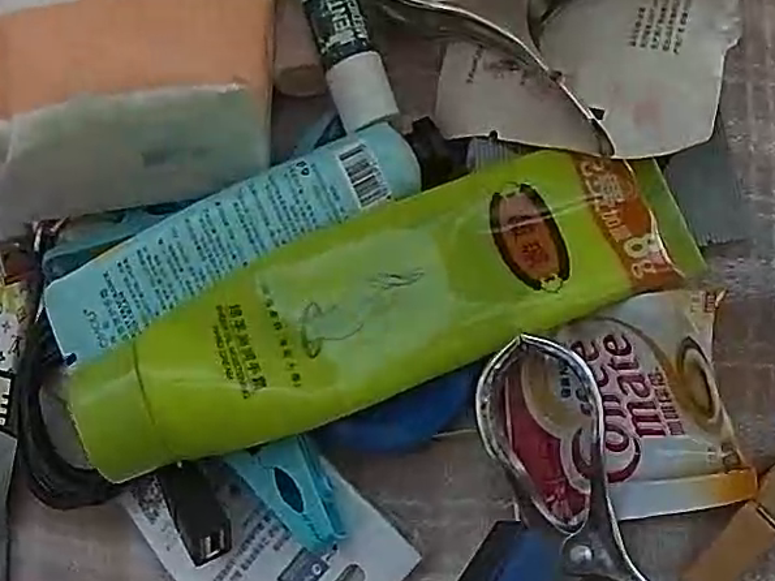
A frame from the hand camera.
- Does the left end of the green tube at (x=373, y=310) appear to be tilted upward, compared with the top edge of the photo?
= No
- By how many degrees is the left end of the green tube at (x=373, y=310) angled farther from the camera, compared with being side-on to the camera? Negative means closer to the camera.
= -8
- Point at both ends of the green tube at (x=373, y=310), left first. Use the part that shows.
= (x=82, y=447) and (x=679, y=189)
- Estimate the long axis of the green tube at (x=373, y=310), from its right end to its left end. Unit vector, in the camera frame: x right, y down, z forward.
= (-0.92, 0.37, -0.14)
